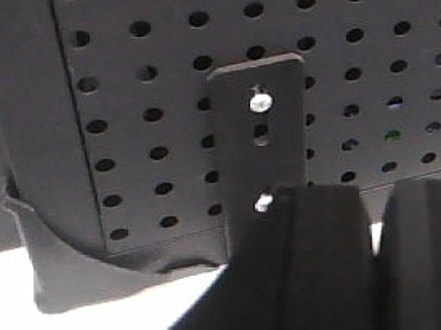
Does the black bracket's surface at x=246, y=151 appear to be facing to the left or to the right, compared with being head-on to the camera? right
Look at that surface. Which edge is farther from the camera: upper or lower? the lower edge
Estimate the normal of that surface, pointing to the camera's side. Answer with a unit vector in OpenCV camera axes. [0.21, 0.68, -0.71]
